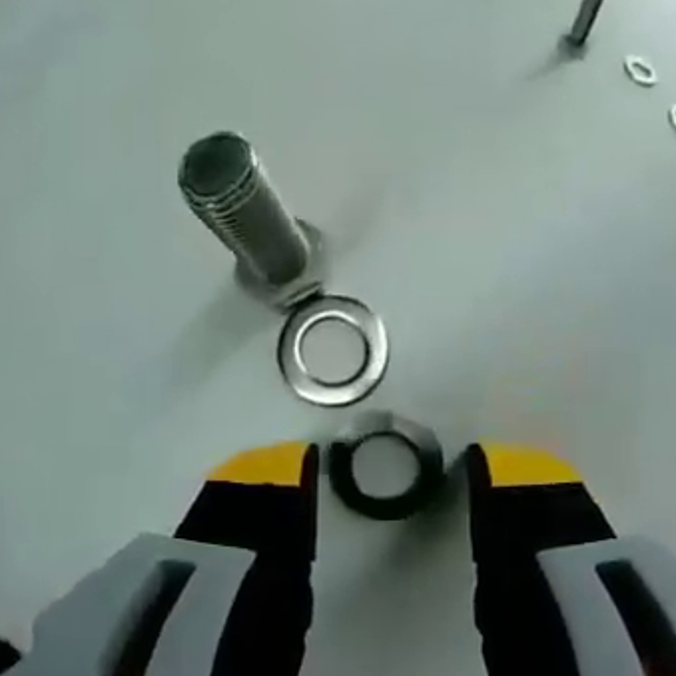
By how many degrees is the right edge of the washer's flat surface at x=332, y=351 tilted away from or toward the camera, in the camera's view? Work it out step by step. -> Normal (right, down, forward): (-0.13, -0.17, -0.98)
Result: toward the camera by 8 degrees
